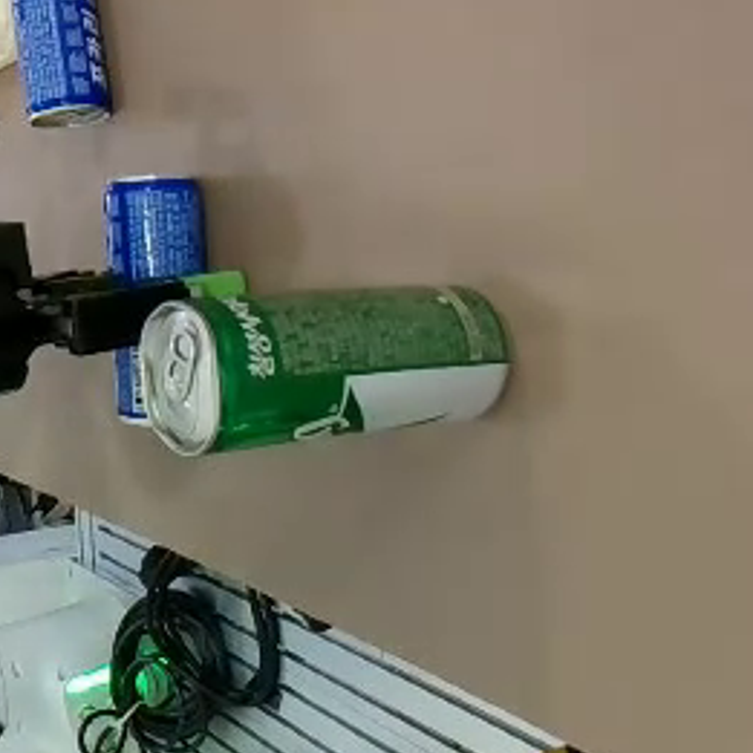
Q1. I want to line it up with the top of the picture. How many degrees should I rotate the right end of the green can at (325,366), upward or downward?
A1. Turn it downward by 7 degrees

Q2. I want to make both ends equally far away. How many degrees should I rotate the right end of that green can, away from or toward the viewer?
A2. Turn it toward the viewer by 34 degrees

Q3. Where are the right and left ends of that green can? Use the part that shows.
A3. (507,347) and (144,391)

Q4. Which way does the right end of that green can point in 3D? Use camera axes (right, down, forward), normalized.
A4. (0.80, -0.11, 0.58)

